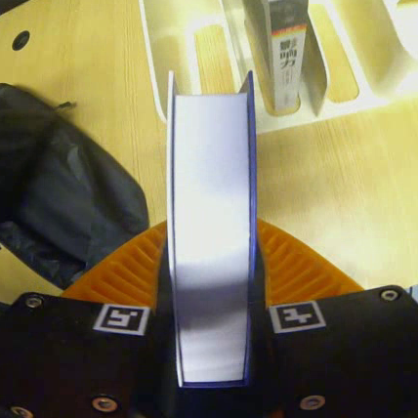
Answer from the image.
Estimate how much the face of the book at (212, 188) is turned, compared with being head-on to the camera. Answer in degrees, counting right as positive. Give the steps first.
Normal (right, down, forward): [0.06, 0.05, -1.00]
Result: 4
